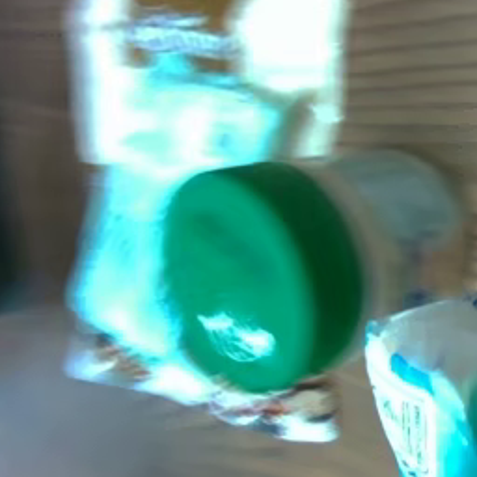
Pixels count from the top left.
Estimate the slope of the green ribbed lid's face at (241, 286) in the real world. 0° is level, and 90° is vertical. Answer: 1 deg
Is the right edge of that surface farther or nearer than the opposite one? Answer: nearer
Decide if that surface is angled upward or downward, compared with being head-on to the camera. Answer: down
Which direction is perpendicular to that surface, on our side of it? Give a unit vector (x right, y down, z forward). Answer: x=-0.79, y=0.20, z=-0.59
